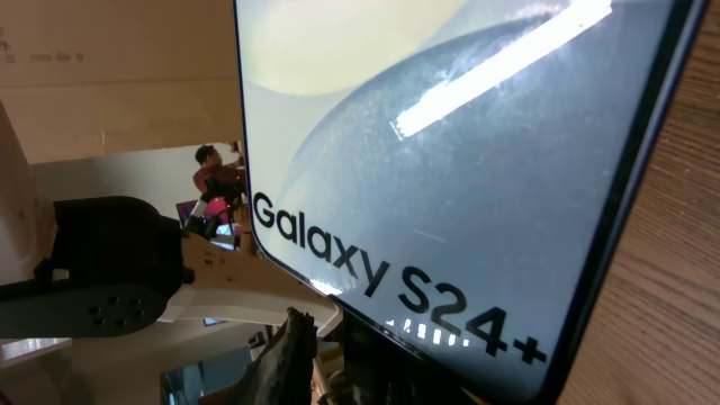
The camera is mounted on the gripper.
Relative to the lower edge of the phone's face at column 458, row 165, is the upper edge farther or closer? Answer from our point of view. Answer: closer
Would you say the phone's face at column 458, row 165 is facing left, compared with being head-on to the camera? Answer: yes
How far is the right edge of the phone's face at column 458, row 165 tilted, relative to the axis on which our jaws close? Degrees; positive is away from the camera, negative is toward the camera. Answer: -39
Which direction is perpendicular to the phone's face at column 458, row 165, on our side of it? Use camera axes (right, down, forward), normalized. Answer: x=-0.63, y=0.26, z=-0.73
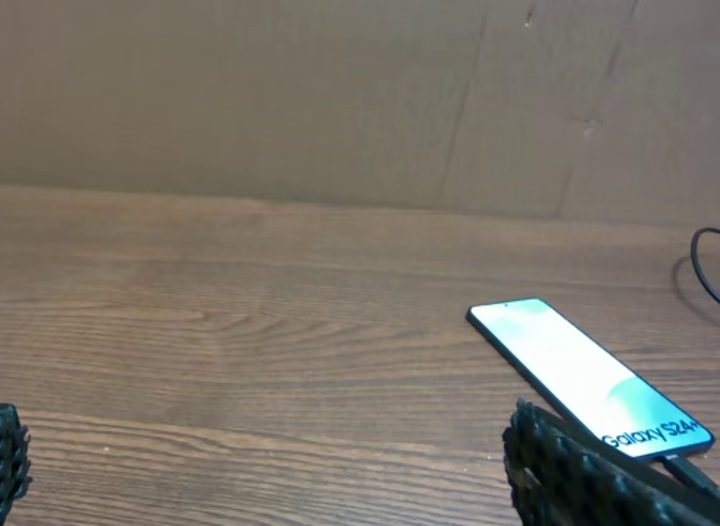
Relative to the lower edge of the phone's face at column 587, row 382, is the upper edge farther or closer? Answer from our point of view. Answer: farther
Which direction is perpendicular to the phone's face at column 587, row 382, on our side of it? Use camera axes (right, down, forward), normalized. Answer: x=0.11, y=-0.86, z=-0.50
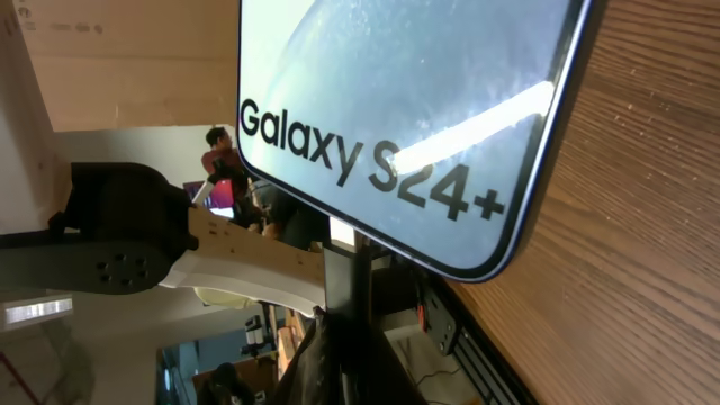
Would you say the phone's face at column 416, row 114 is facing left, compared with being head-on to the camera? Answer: yes
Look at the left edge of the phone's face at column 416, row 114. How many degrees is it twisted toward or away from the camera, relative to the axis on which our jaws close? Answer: 39° away
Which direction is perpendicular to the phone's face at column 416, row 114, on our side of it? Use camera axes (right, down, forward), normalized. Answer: x=-0.62, y=0.13, z=-0.77
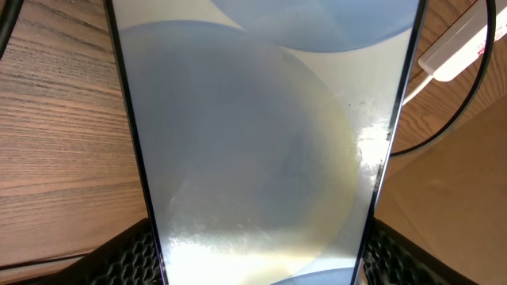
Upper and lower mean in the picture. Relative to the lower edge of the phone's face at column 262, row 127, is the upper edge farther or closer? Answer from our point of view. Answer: closer
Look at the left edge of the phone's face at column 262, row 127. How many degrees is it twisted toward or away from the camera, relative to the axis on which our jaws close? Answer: 3° toward
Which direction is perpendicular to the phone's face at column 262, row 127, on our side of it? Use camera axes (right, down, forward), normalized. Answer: x=0.05, y=0.41, z=-0.91
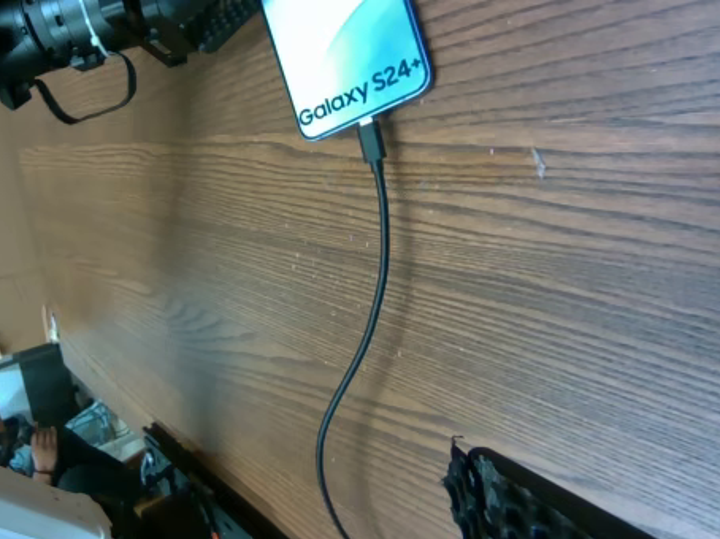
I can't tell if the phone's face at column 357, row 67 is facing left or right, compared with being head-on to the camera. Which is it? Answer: left
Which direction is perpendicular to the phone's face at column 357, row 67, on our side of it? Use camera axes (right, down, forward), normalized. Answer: x=-0.65, y=0.22, z=-0.73
